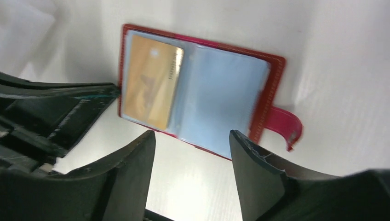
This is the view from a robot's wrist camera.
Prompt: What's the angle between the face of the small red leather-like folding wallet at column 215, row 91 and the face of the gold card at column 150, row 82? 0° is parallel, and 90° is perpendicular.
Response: 2 degrees

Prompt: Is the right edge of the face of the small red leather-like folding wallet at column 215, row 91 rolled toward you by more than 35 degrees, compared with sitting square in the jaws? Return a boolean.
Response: False

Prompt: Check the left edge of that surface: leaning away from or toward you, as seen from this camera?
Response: Away

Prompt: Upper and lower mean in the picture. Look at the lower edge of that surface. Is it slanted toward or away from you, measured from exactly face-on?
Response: Away

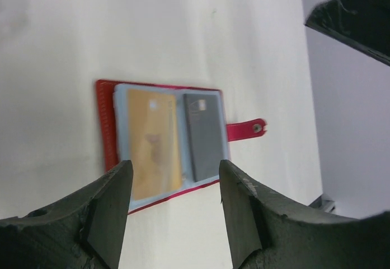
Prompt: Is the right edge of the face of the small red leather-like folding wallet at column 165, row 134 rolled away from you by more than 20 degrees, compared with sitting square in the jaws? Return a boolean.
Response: True

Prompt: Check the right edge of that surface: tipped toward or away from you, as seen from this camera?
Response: Away

